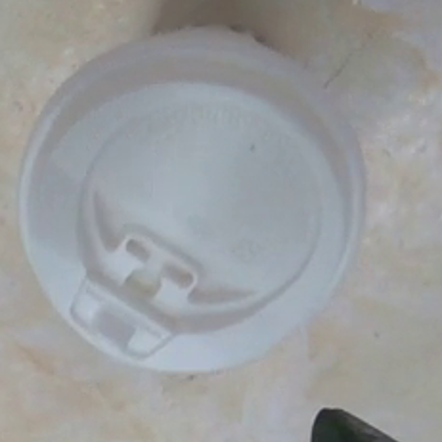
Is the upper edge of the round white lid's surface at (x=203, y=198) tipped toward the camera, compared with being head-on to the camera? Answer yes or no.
Yes

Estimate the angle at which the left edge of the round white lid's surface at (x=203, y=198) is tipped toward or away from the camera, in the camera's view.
Away by 2 degrees

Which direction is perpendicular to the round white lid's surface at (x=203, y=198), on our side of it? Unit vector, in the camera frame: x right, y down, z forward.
x=-0.02, y=0.43, z=-0.90

